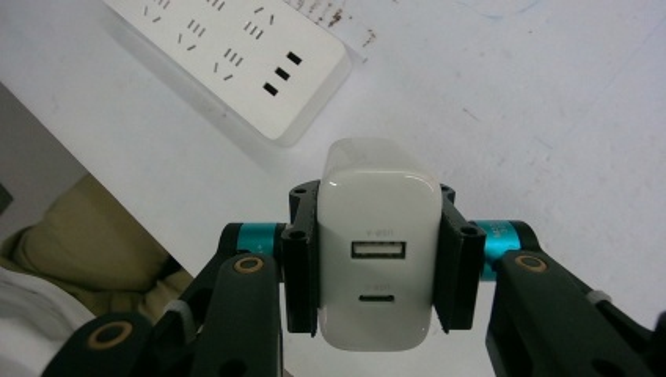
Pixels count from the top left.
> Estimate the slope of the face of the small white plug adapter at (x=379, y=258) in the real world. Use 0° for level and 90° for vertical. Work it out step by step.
Normal (right, down, forward): (0.00, 0.28, -0.96)
Up: (-0.20, -0.06, -0.98)
Result: 22 degrees
